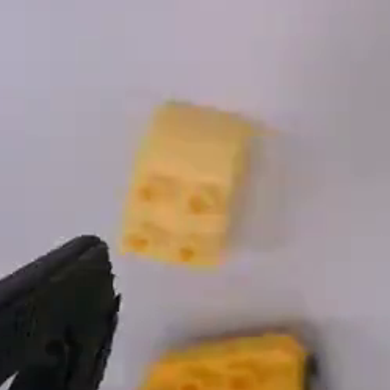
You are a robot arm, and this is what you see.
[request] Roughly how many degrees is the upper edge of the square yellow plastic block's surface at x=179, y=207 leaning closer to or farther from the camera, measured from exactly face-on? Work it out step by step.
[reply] Normal (right, down, forward): [-0.27, 0.32, -0.91]
Result: 20° closer to the camera
